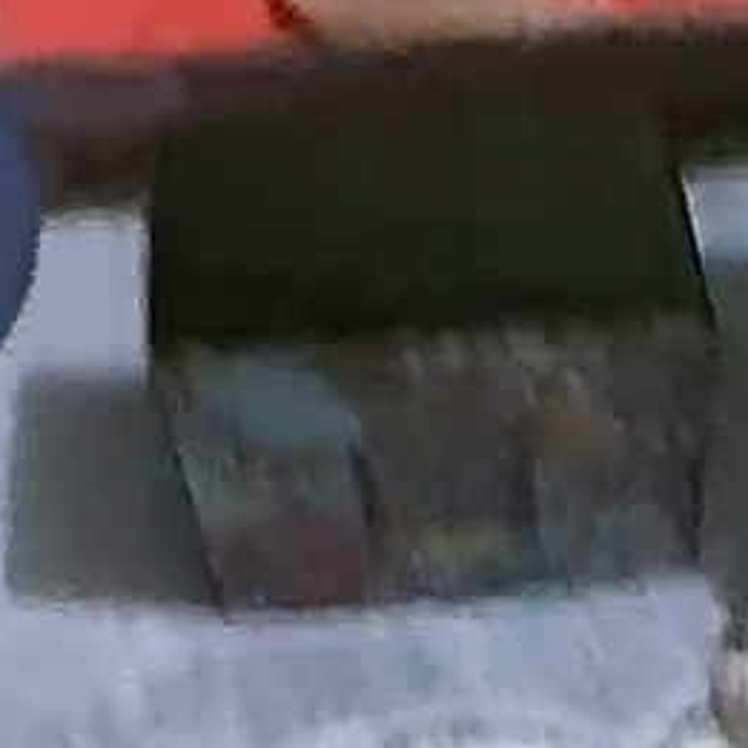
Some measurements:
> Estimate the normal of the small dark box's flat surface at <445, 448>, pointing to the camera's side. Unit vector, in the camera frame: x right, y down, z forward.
x=0.07, y=0.78, z=-0.62
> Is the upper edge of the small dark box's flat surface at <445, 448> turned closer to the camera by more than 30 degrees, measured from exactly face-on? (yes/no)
yes
